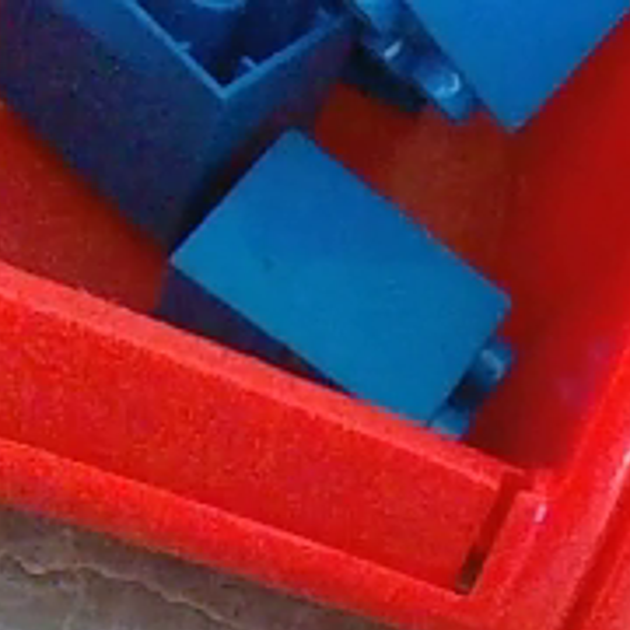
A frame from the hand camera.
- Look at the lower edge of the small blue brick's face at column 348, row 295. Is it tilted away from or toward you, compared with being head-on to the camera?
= toward
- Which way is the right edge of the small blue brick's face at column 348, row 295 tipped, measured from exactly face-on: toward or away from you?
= away
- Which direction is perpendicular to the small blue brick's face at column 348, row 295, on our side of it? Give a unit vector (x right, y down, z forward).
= (0.26, -0.50, -0.83)
